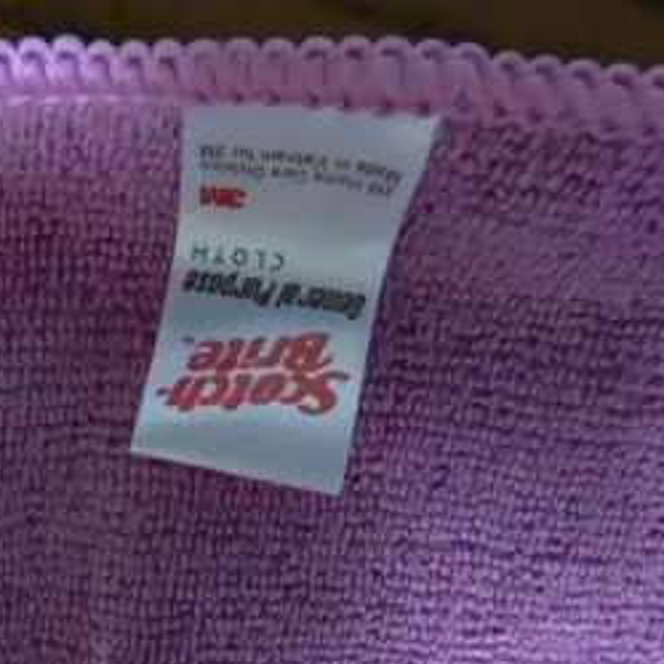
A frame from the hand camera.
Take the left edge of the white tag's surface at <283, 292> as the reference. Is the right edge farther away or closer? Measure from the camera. Farther away.
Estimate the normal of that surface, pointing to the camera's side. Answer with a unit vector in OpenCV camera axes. [0.30, 0.14, -0.94]
